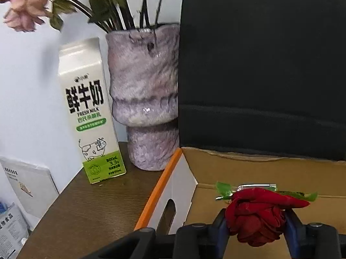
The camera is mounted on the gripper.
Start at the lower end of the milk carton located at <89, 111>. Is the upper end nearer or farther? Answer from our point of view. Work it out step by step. Ends: upper <78, 41>; lower <109, 179>
Axis, lower to upper (right, down, forward): [-0.13, -0.90, -0.41]
Result: Nearer
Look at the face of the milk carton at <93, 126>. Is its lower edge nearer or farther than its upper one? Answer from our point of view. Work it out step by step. Normal (right, down, forward): [0.30, 0.39, -0.87]
Result: Farther
